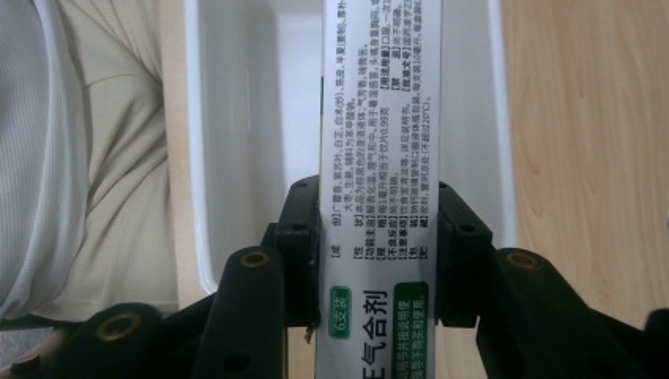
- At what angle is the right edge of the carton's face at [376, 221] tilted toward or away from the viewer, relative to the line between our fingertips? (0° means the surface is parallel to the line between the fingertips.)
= 0 degrees
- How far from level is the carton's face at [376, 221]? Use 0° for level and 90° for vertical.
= 6 degrees
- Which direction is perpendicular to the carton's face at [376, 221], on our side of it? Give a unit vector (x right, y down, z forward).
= [0.00, -0.03, -1.00]
